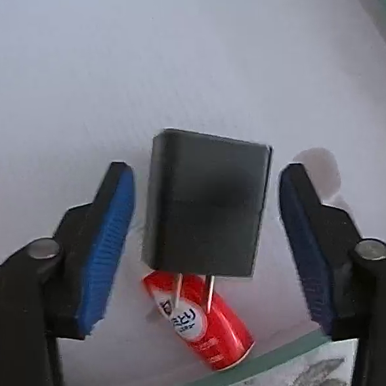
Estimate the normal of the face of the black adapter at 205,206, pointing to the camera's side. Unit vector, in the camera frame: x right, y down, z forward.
(0.11, 0.15, -0.98)

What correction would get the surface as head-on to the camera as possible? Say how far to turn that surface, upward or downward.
Turn it upward by 11°.

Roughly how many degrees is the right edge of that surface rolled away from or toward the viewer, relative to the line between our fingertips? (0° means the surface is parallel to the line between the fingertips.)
Away from the viewer by 7°.

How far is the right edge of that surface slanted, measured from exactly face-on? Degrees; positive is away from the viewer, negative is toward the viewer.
8

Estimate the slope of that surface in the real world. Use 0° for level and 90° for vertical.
15°.

